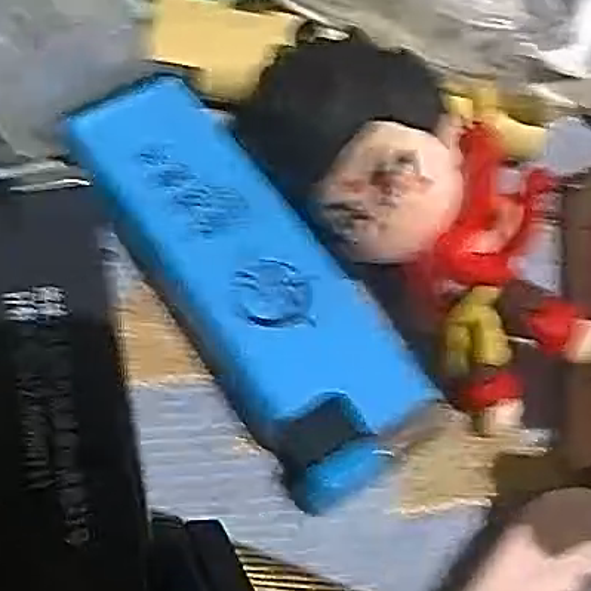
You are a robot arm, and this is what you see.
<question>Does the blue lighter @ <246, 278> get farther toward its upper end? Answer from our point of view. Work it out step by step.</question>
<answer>Ends: upper <101, 89>; lower <382, 474>
Axis, lower to upper (right, down, forward): (-0.56, -0.74, 0.38)
Result: Yes</answer>
